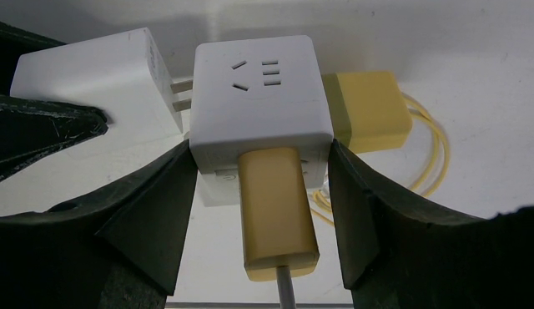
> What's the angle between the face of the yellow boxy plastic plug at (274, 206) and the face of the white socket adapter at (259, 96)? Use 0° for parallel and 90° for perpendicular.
4 deg.
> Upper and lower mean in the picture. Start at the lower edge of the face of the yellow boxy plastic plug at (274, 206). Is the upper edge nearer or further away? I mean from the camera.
Further away.
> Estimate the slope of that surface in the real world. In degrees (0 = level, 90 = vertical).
64 deg.
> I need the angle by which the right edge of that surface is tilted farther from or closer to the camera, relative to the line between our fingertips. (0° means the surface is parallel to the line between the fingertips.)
3 deg closer.
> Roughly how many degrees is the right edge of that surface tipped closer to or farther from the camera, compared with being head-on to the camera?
3 deg closer.
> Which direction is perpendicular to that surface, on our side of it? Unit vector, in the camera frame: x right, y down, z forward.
(-0.08, -0.40, -0.91)
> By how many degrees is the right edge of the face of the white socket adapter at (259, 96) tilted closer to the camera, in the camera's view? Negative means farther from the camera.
5
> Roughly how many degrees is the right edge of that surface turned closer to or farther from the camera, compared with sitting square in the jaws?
1 deg closer.
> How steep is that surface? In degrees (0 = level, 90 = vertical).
67 deg.
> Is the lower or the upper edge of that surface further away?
Upper.
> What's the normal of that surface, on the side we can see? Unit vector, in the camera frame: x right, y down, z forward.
(-0.05, -0.45, -0.89)
